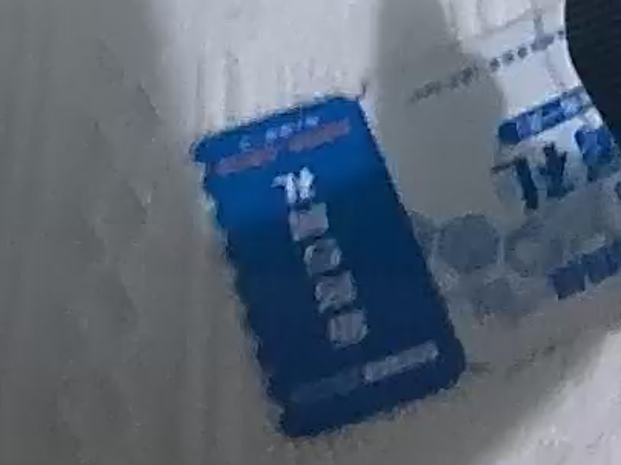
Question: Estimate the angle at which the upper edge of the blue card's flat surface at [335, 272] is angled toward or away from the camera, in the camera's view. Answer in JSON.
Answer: {"direction": "away", "degrees": 11}

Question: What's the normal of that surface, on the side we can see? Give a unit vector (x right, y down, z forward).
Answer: [-0.06, -0.24, -0.97]

